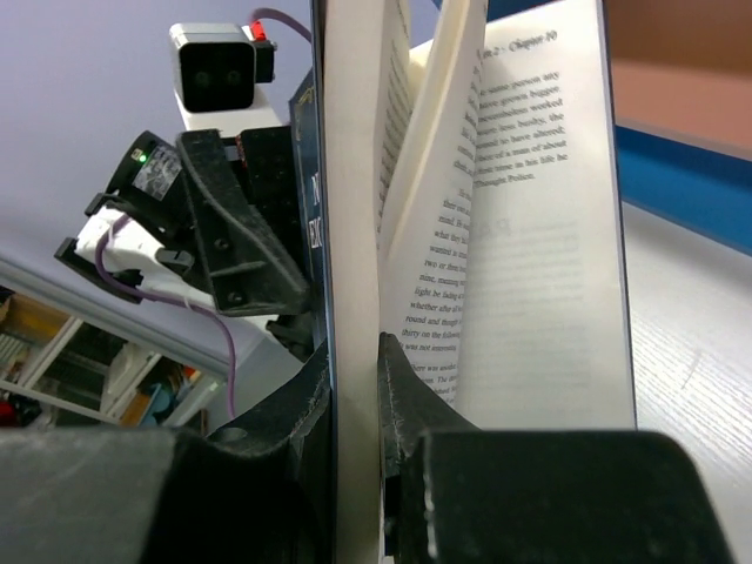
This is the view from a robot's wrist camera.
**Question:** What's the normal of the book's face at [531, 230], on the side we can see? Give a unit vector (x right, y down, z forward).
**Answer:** x=-0.36, y=0.17, z=-0.92

